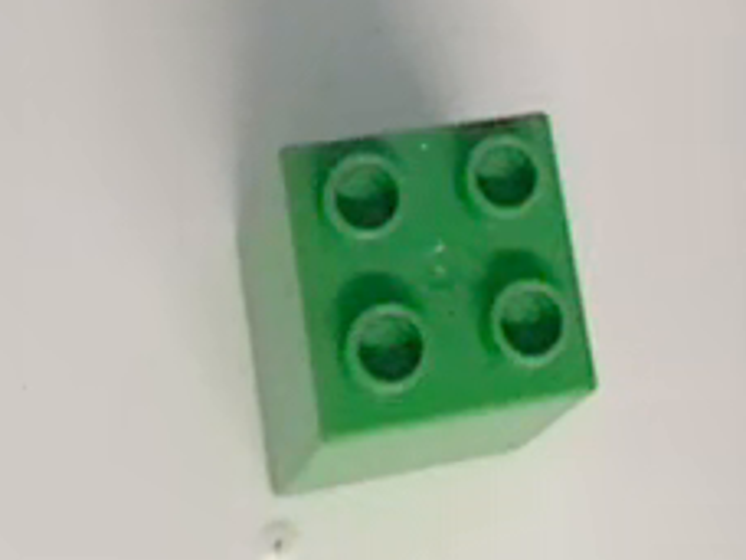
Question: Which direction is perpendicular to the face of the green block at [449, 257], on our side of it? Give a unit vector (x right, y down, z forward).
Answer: (0.15, -0.19, -0.97)

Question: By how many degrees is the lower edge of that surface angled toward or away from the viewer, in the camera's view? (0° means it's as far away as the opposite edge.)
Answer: 12 deg toward the viewer

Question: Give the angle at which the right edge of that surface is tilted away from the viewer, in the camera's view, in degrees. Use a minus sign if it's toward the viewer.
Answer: 10

